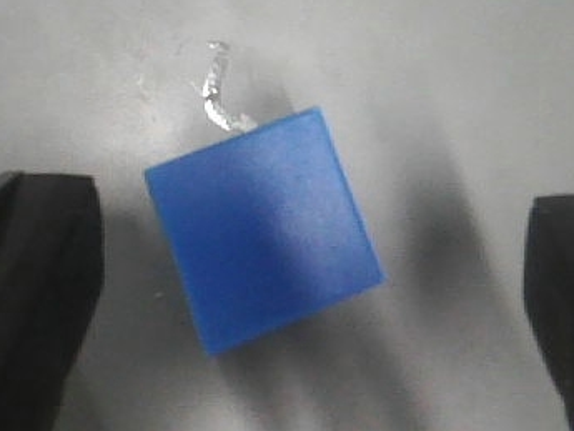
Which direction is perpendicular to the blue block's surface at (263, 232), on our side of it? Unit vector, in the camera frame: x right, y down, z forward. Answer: (0.11, 0.02, -0.99)
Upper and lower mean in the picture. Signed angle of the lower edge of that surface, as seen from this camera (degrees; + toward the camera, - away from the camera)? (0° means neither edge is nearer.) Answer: -2
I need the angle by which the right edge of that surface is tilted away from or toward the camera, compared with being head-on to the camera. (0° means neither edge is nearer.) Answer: away from the camera by 5 degrees
